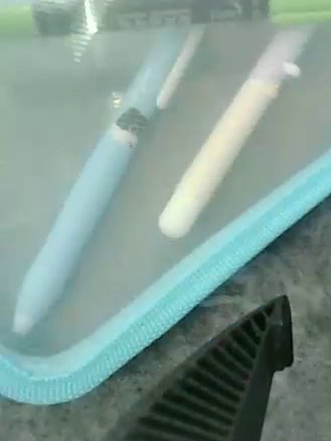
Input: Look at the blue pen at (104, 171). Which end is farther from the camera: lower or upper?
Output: upper
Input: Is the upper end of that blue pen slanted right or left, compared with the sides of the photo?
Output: right
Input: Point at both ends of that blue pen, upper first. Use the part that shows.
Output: (186, 19) and (17, 332)
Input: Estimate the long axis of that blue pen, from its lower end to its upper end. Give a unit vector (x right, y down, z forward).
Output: [0.43, -0.90, 0.11]
